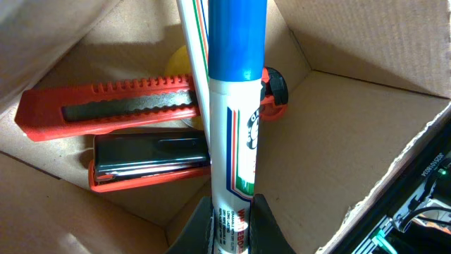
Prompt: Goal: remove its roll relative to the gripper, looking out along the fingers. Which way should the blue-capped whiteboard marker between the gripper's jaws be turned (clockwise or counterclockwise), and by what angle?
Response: 0 degrees

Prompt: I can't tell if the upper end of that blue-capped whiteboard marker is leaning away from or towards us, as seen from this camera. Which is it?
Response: Towards

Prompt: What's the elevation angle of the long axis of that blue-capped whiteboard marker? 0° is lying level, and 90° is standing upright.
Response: 1 degree

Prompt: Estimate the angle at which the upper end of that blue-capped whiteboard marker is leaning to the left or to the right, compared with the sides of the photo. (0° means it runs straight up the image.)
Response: Right by 1 degree

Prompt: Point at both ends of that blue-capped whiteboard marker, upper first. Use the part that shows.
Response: [237, 0] and [230, 253]

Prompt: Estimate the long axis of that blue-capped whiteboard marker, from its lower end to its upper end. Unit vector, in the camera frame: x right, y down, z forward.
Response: x=0.01, y=-0.93, z=-0.36

